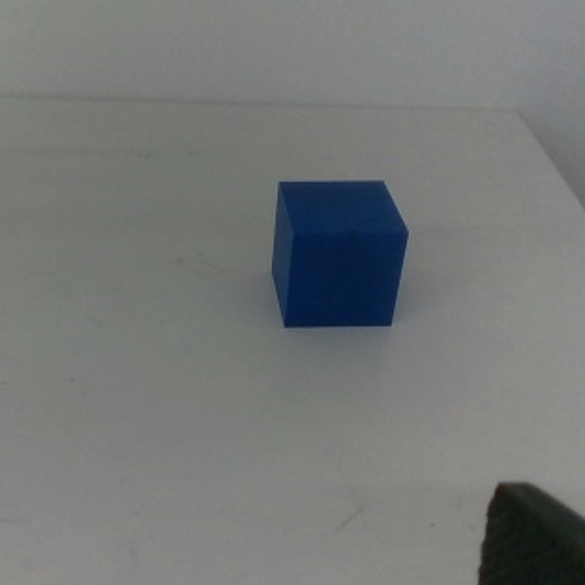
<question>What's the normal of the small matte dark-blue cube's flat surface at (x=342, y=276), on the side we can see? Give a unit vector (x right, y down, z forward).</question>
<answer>[0.11, 0.57, -0.82]</answer>
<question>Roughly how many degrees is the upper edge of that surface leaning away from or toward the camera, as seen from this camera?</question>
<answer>34° toward</answer>
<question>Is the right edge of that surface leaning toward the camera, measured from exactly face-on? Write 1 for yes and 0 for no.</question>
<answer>0</answer>
